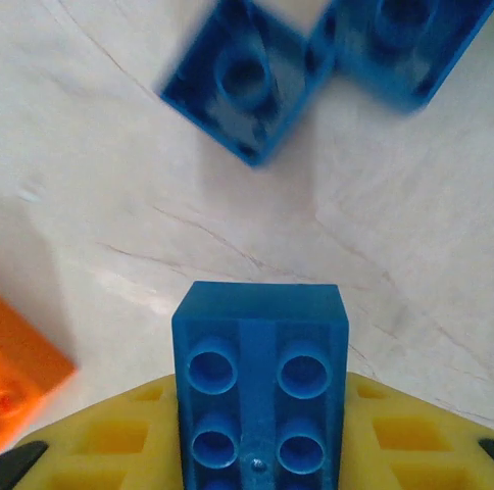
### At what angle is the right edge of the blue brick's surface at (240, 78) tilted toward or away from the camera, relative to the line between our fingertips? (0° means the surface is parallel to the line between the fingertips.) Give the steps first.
Normal (right, down, forward): (-0.15, 0.12, -0.98)
Line between the fingertips: (1.00, -0.01, -0.03)
Result: 7 degrees toward the camera

